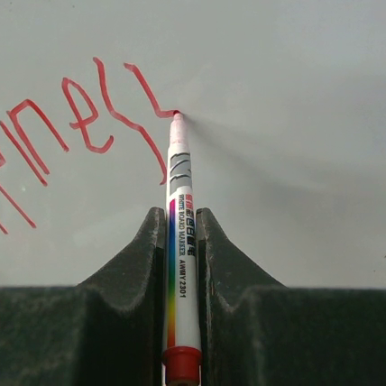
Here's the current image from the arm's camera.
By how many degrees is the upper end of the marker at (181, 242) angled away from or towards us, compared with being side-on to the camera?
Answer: 54 degrees away
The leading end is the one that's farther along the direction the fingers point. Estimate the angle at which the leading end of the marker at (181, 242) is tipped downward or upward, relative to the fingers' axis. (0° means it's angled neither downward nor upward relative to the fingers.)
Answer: 13 degrees down
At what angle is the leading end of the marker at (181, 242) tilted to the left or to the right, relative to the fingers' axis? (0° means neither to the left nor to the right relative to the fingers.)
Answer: 1 degree left
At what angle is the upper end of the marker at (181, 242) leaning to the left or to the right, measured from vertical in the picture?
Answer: 1 degree left
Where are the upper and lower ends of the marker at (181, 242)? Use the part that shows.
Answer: (180, 113) and (183, 385)
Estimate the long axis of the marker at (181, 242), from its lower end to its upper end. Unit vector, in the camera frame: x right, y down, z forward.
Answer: [-0.03, -0.59, 0.81]
